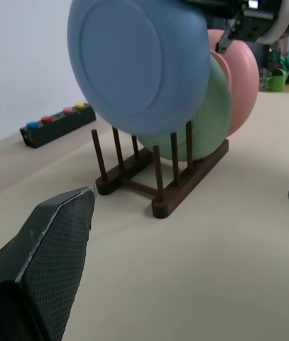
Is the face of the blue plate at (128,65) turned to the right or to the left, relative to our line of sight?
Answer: To the left
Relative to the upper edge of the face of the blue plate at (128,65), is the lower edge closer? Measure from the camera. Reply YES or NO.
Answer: NO
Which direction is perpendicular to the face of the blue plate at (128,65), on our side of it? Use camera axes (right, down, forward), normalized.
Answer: [-0.56, 0.52, -0.65]
